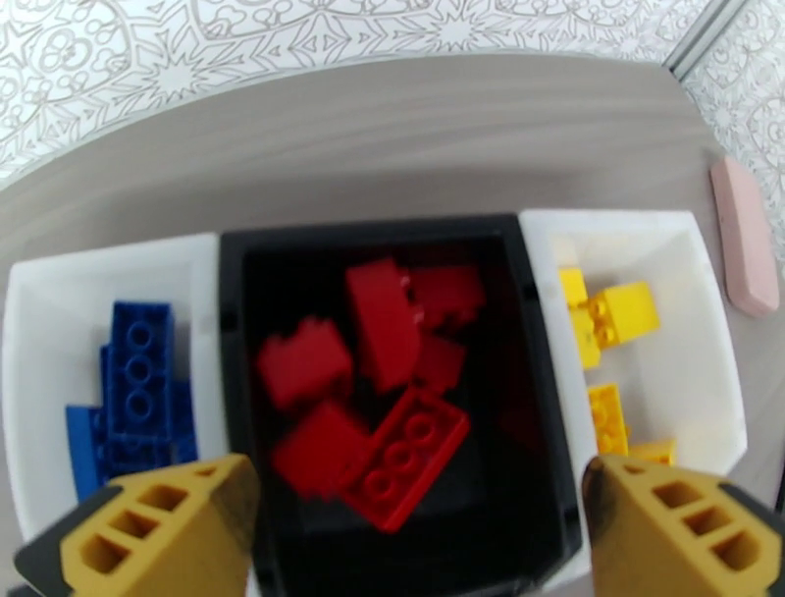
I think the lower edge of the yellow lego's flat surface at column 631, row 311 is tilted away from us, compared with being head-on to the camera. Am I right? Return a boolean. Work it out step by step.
Normal (right, down, forward): x=0.15, y=-0.27, z=-0.95
Result: false
